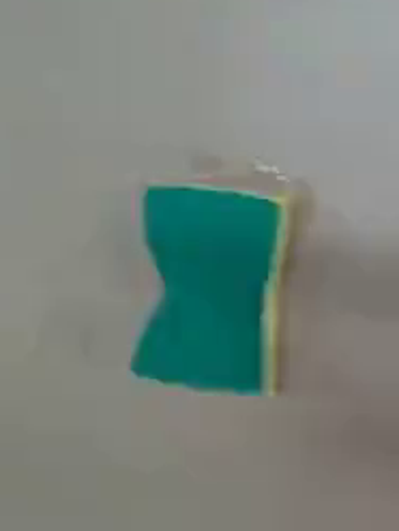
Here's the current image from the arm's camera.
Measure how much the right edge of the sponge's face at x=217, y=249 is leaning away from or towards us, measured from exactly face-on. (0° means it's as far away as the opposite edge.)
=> 18° towards
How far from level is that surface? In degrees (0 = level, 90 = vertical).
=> 1°
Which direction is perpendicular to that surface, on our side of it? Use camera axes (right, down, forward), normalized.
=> x=-0.33, y=0.13, z=-0.94
